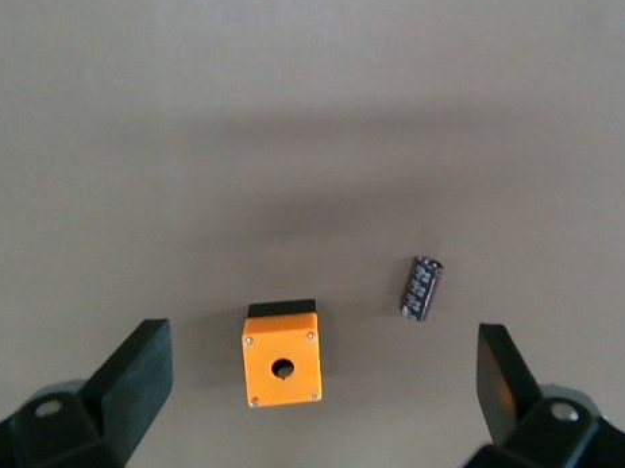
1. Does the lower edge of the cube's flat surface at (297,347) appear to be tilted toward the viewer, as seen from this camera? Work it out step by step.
Normal (right, down, forward): x=0.01, y=0.32, z=-0.95
Result: Nope
